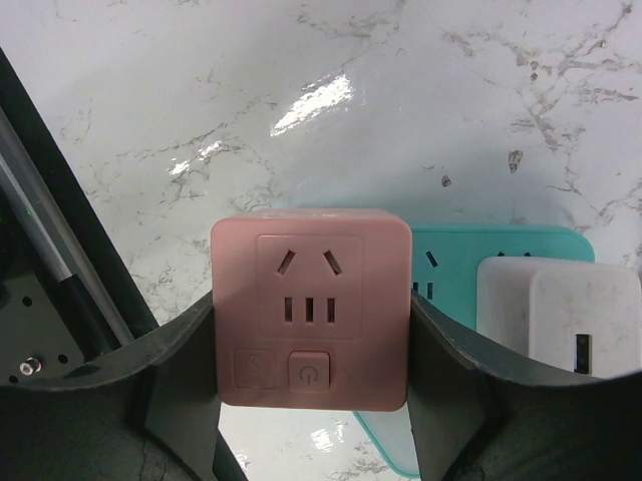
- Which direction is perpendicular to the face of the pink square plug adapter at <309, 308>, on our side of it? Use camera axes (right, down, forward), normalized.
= (-0.03, 0.07, -1.00)
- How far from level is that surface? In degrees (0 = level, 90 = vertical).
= 10 degrees
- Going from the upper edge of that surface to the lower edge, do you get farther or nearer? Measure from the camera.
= farther
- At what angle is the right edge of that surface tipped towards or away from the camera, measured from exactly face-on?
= 3 degrees towards
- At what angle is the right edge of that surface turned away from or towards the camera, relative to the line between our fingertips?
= 2 degrees towards
